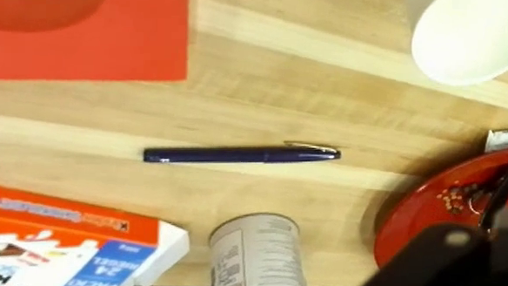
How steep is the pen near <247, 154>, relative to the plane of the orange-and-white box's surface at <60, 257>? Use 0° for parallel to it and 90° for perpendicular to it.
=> 2°
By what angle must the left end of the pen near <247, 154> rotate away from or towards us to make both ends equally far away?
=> Turn it away from us by 6°
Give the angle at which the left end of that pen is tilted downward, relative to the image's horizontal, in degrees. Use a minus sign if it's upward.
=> 1
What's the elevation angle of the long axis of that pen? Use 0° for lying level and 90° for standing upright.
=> 0°
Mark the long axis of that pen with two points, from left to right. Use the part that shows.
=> <143, 157> and <339, 152>
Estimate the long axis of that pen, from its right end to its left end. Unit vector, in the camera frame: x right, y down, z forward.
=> x=-0.99, y=0.01, z=-0.11
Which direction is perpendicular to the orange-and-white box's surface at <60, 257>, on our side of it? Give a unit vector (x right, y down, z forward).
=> x=0.12, y=0.74, z=-0.66
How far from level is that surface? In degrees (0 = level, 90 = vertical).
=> 2°
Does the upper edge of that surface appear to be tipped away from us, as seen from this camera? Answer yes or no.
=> No
